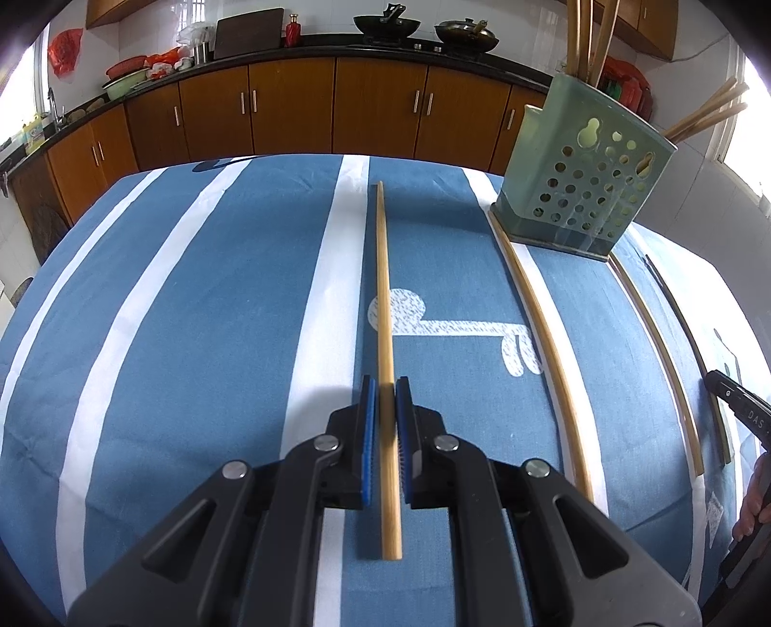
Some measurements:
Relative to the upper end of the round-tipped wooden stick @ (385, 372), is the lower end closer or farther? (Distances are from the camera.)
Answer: Closer.
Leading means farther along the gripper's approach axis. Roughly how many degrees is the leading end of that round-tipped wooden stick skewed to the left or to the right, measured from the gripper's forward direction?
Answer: 2 deg left.
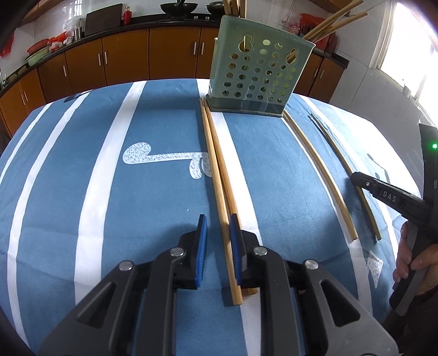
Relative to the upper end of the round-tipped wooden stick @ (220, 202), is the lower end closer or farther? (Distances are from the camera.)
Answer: Closer.
